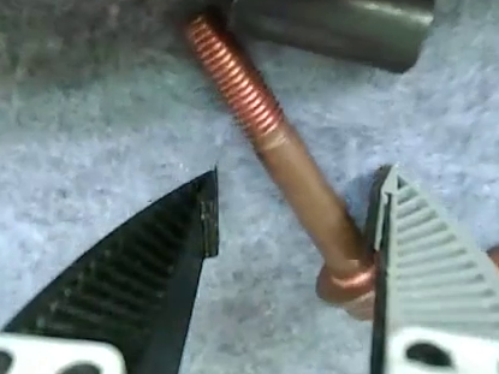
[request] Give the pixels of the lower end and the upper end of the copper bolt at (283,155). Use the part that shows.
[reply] (376,308) and (199,15)
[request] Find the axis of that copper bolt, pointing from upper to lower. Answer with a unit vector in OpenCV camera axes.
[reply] [0.49, 0.76, 0.42]
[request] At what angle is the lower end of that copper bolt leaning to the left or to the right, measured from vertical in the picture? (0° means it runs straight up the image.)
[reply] 31° to the right
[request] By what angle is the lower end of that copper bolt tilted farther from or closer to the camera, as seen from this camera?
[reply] 26° farther from the camera
